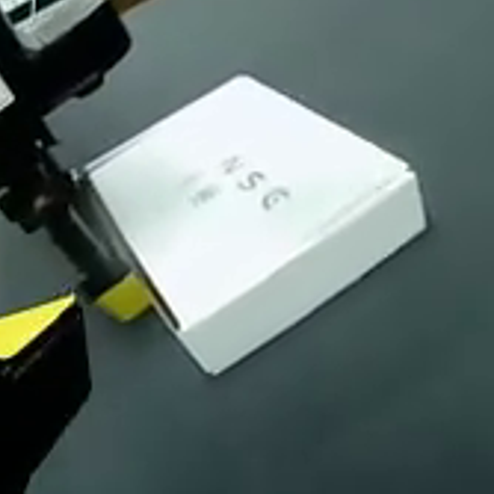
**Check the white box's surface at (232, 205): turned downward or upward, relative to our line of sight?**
Upward

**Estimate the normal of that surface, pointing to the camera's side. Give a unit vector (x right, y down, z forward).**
(-0.37, -0.67, -0.64)

